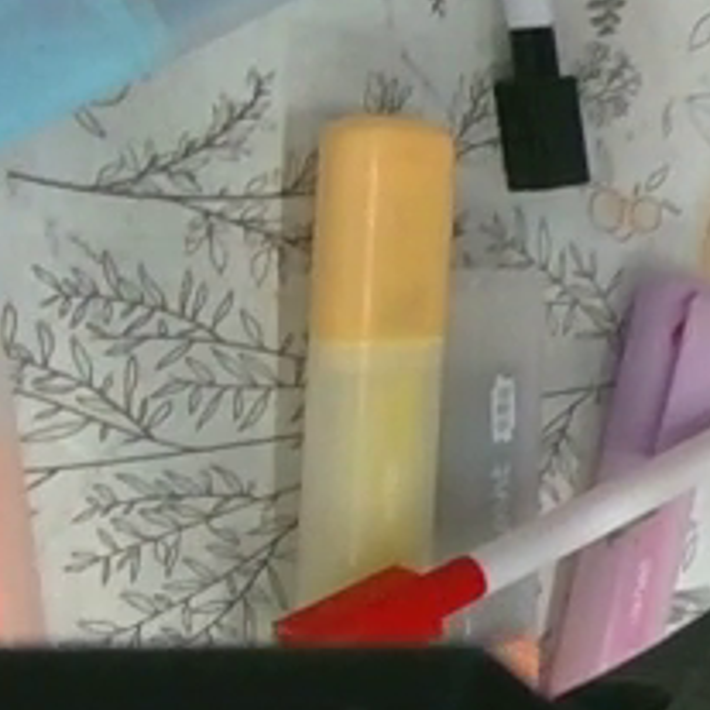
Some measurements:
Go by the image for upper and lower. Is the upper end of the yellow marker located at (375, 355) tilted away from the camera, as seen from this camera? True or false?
False
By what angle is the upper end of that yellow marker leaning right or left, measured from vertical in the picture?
2° right
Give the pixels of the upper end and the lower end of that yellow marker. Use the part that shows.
(383, 119) and (368, 598)
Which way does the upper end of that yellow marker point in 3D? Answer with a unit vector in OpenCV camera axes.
[0.01, -0.99, -0.16]
